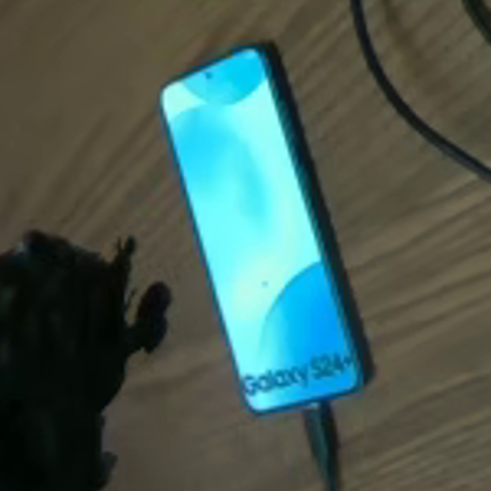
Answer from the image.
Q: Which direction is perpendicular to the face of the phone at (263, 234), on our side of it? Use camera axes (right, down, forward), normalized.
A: (-0.71, 0.24, -0.66)
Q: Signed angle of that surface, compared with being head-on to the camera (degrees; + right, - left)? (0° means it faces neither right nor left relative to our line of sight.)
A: -47
